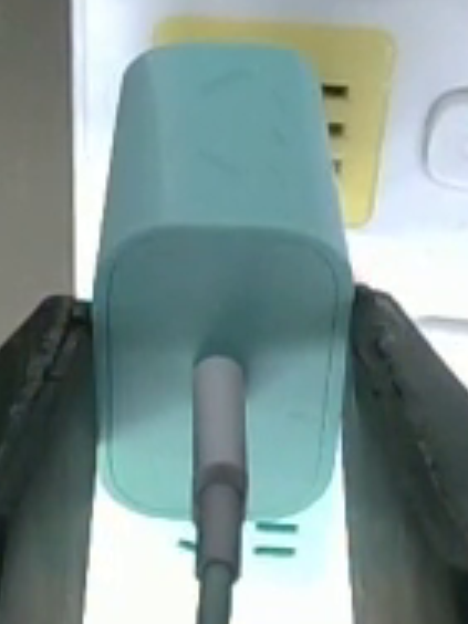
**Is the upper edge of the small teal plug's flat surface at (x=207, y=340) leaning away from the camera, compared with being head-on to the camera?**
No

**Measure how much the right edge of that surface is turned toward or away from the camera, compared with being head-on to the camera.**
Away by 1 degree

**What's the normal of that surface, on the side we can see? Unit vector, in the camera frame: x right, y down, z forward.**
[0.03, 0.55, -0.84]

